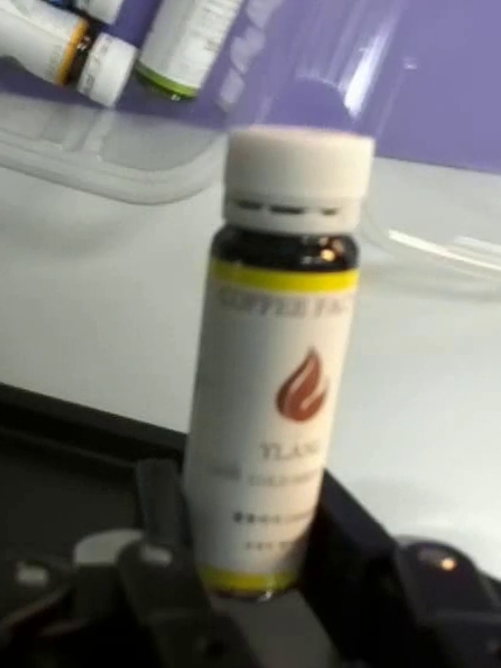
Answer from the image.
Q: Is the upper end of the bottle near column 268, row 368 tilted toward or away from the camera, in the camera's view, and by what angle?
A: 16° toward the camera
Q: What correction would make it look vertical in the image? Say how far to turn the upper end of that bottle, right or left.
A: Turn it 7° left
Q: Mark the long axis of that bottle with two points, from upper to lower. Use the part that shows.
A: column 299, row 128 and column 238, row 596
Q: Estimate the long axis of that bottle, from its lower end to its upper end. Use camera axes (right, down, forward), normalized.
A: x=0.11, y=-0.97, z=-0.22
